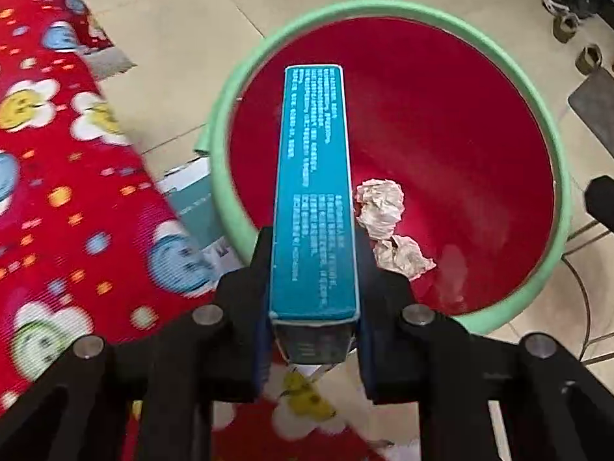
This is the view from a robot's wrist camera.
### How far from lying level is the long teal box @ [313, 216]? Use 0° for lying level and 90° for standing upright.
6 deg

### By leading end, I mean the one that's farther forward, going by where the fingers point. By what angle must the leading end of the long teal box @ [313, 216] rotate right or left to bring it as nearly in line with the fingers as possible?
Turn it right by 1 deg

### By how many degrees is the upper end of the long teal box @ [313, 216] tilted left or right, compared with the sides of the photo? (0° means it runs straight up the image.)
0 deg

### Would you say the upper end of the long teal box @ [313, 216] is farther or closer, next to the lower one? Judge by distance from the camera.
Farther

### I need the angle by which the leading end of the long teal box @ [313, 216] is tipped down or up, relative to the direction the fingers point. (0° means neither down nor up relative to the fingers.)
Up by 32 deg

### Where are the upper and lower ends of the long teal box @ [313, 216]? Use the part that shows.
[312, 63] and [314, 368]

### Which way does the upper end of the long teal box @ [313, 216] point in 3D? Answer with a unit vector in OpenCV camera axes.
(0.00, -0.87, 0.49)

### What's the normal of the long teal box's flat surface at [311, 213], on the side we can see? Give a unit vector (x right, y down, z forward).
(-0.03, -0.50, -0.87)

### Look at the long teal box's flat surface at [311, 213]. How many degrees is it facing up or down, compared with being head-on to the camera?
Up by 32 deg

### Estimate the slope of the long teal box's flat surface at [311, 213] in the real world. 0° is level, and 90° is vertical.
15 deg

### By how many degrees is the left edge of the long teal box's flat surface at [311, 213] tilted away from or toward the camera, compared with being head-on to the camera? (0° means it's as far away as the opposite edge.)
Away by 1 deg

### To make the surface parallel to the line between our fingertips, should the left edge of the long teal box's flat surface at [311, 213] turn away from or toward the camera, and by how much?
Turn it toward the camera by 1 deg

